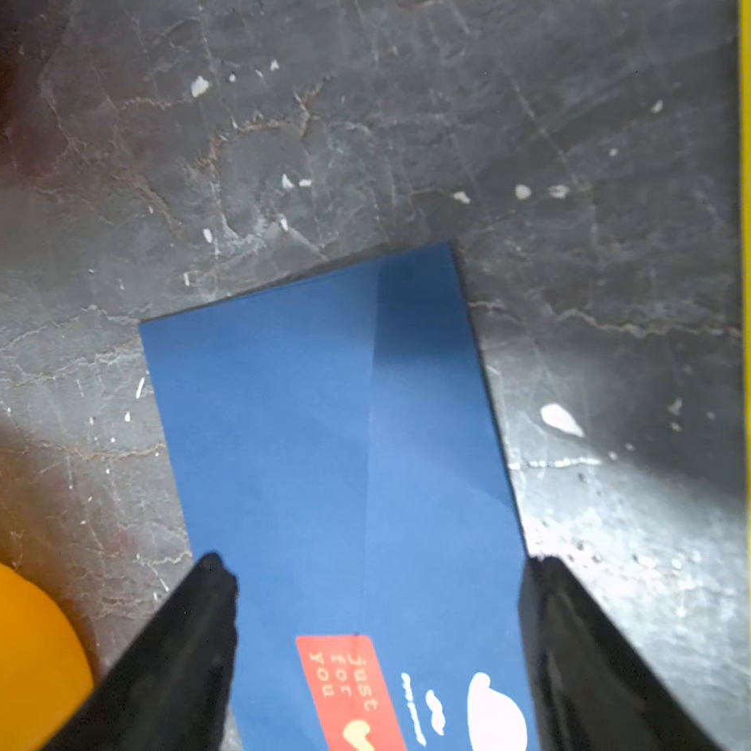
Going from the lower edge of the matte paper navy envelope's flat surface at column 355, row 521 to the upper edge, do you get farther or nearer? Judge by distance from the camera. nearer
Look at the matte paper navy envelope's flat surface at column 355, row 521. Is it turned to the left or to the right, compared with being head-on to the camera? left
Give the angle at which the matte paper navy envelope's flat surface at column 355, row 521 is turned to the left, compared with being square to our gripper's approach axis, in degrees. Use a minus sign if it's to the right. 27
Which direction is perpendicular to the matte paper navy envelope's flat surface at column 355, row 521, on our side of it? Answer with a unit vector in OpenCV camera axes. x=-0.47, y=0.30, z=-0.83
